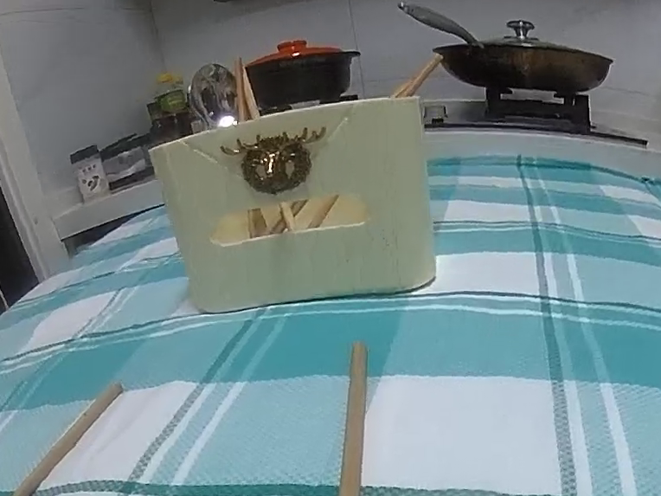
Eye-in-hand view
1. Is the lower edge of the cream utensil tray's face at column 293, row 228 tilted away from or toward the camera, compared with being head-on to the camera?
Away from the camera.
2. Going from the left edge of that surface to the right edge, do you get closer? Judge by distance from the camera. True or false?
True.
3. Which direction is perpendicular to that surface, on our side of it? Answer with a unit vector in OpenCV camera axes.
[-0.15, 0.31, -0.94]
